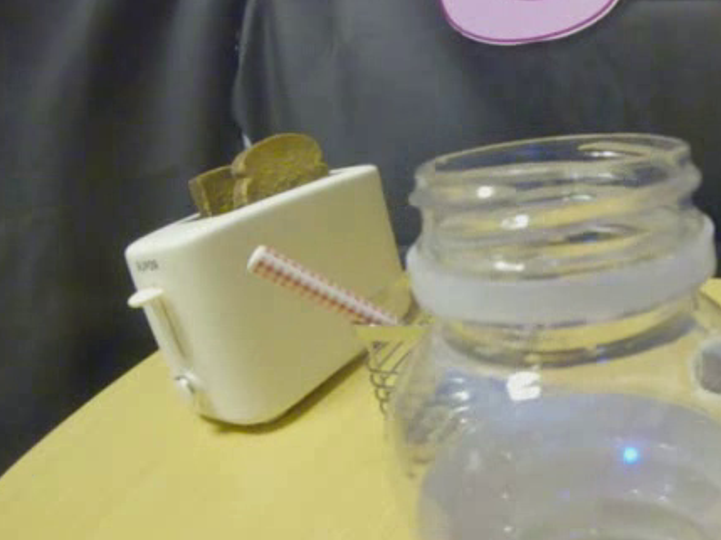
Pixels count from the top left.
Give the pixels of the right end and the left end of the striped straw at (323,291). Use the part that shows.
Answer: (397,328) and (251,254)
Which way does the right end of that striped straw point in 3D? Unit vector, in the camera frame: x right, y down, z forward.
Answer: x=0.85, y=0.51, z=0.15
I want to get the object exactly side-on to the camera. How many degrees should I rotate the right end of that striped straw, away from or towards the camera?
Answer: turn it 7 deg towards the camera
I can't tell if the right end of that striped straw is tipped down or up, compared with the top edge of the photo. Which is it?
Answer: down
